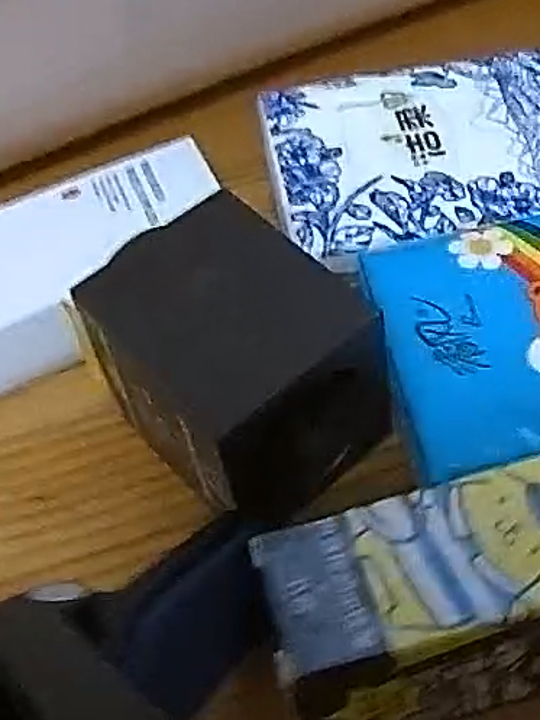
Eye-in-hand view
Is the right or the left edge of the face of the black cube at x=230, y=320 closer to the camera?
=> right
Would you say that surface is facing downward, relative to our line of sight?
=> no
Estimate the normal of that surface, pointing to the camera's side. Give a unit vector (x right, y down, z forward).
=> (-0.15, -0.63, -0.76)
